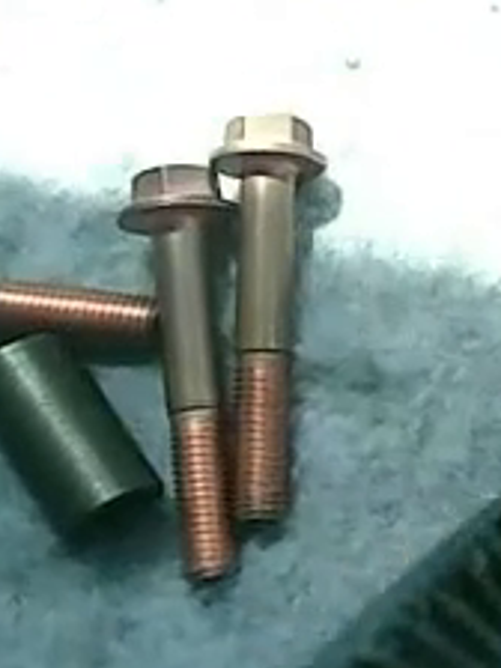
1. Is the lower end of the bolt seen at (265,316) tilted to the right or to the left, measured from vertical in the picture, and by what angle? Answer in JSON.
{"direction": "left", "degrees": 2}
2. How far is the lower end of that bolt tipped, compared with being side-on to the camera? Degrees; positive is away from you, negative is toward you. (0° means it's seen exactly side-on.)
-10
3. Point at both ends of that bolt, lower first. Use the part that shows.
(259,524) and (270,114)
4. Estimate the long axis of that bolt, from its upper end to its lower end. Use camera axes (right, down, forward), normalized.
[-0.01, 0.99, -0.16]
